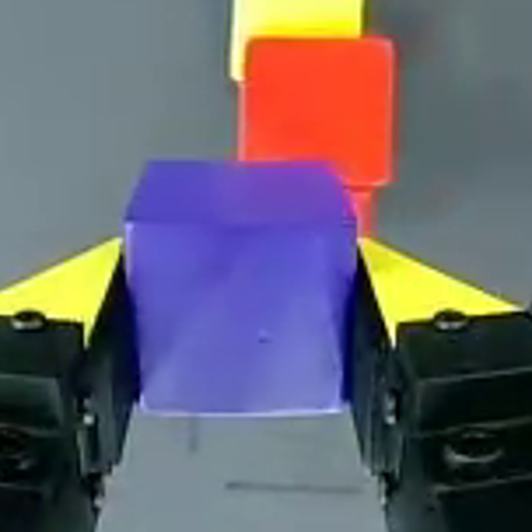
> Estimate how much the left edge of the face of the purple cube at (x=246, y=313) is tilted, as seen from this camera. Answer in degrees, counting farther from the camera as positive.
0
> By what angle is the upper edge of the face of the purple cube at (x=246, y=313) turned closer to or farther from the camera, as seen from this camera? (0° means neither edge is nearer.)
Closer to the camera by 32°
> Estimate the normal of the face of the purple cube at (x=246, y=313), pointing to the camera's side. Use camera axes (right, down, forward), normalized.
x=0.02, y=0.47, z=-0.88
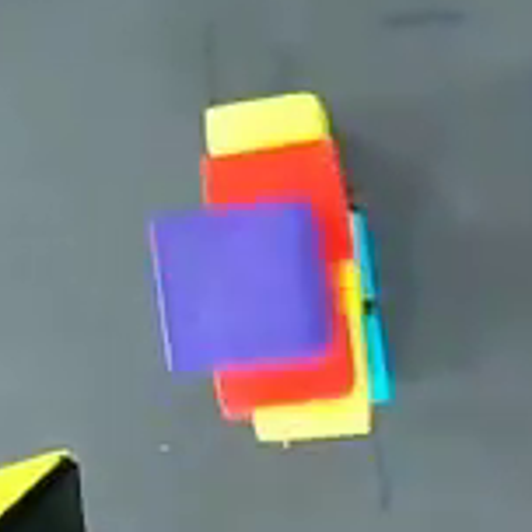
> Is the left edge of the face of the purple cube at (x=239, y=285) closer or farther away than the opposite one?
Farther away
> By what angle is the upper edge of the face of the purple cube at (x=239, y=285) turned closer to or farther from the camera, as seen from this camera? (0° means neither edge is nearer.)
Closer to the camera by 2°
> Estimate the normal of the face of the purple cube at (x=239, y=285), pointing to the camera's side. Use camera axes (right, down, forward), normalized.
x=-0.17, y=0.01, z=-0.99
